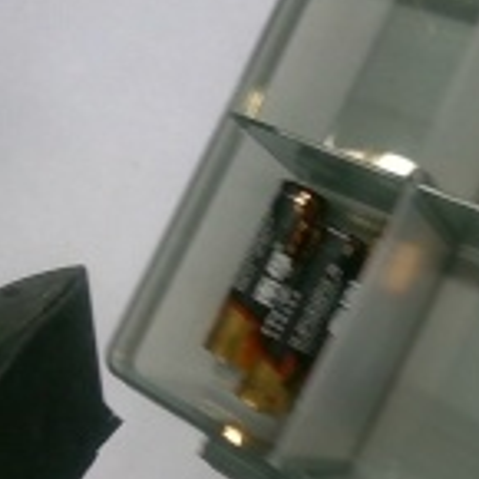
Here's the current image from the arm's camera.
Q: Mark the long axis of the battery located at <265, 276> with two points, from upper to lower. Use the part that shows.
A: <312, 191> and <218, 361>
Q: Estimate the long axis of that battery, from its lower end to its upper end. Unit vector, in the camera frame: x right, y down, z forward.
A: [0.48, -0.88, -0.03]
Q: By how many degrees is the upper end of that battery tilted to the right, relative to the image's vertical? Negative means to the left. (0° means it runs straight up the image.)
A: 29
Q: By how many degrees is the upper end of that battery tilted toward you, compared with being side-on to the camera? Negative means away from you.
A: 3
